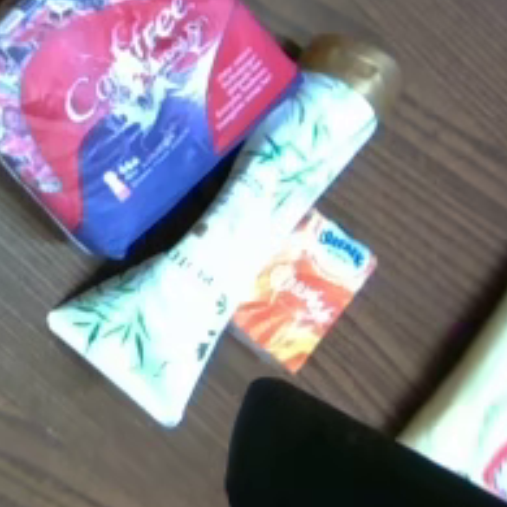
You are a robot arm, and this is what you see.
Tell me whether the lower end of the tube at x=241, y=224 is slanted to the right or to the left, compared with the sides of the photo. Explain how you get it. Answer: Ends: lower x=111, y=380; upper x=383, y=52
Result: To the left.
